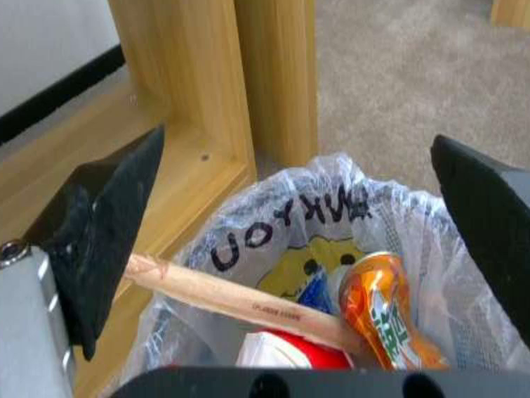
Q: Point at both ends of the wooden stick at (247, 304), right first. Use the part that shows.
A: (369, 342) and (126, 266)
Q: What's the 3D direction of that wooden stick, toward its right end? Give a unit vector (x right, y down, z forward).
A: [0.93, 0.27, 0.23]
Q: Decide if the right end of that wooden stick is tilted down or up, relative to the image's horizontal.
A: Down.
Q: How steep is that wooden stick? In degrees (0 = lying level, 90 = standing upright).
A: 30 degrees.
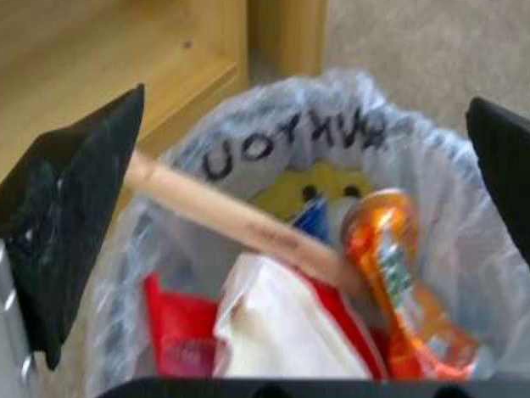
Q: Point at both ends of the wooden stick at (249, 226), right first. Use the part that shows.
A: (371, 285) and (127, 167)
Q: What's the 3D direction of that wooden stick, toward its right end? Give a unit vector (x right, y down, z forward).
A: [0.89, 0.34, 0.32]
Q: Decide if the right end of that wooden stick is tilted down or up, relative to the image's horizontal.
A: Down.
